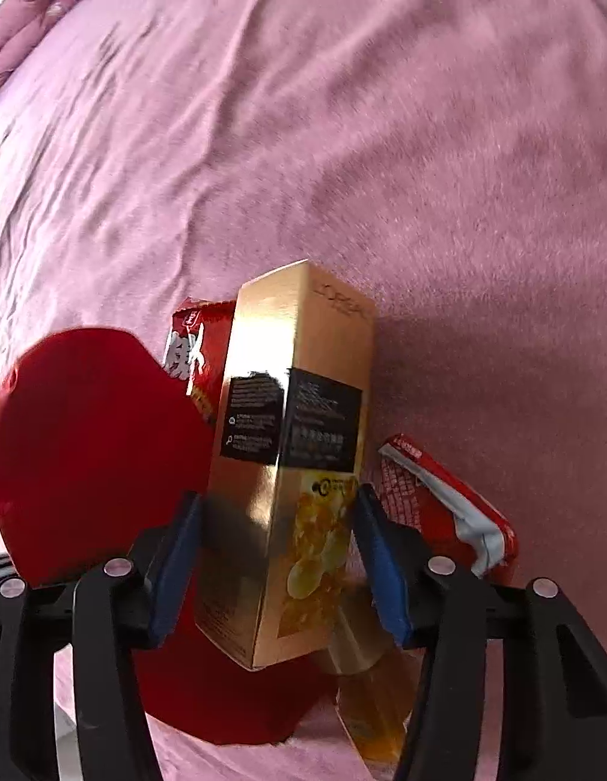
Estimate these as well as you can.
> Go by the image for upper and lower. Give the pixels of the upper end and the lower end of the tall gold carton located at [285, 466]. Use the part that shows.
[310, 261] and [257, 670]
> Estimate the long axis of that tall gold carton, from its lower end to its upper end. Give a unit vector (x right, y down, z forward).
x=0.12, y=-0.99, z=0.11
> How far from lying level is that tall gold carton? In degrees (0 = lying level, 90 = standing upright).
8°
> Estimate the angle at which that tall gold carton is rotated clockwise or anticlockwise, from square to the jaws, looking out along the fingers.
7° clockwise
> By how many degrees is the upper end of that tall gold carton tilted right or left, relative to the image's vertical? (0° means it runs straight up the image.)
7° right
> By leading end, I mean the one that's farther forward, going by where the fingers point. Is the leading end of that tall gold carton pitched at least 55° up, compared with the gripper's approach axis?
yes
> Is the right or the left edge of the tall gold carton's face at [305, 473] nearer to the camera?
the left edge
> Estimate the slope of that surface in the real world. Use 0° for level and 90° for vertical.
62°
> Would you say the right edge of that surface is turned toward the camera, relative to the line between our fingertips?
no
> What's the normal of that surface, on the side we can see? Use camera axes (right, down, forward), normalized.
x=0.63, y=0.01, z=-0.78
